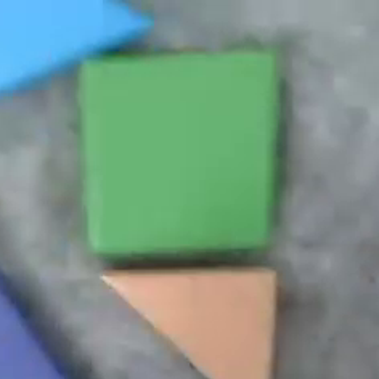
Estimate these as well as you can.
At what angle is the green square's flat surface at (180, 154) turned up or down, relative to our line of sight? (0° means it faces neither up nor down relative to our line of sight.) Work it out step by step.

Normal (right, down, forward): (0.10, 0.10, -0.99)
Result: 3° down

